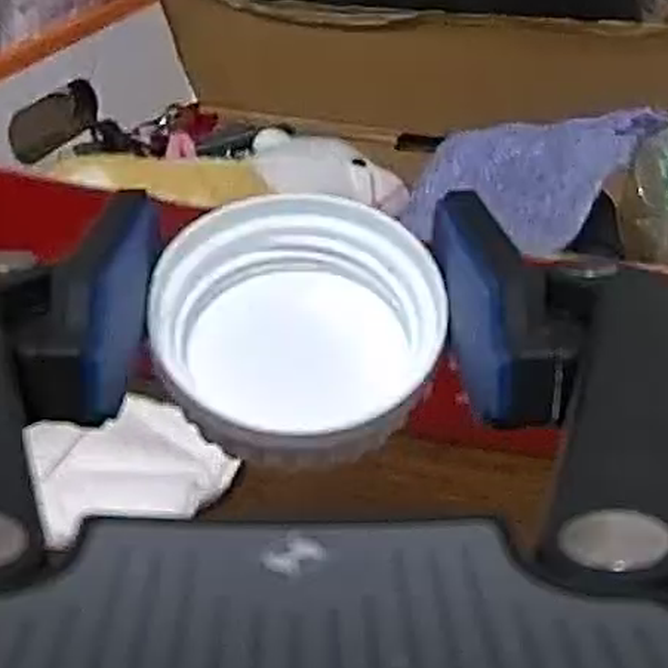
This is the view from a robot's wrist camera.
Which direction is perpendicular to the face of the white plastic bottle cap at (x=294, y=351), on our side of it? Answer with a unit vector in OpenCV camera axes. [0.04, -0.58, -0.82]
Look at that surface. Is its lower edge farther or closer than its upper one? closer
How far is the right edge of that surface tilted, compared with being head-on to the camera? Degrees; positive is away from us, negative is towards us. 1
